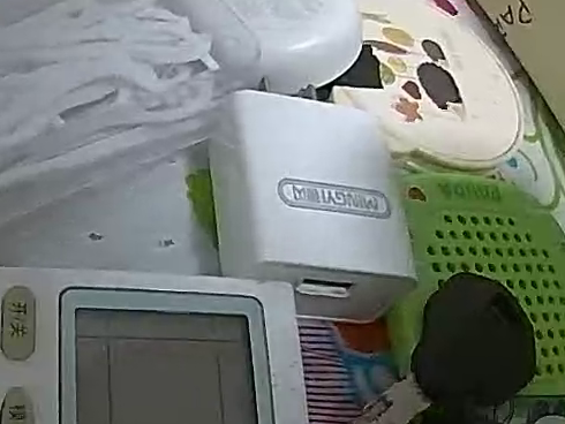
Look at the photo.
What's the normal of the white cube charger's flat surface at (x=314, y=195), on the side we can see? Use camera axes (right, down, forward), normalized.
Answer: [0.34, -0.51, -0.79]
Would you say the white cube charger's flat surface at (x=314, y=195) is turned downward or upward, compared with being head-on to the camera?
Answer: up
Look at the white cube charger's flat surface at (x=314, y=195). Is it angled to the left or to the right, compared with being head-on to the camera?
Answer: right
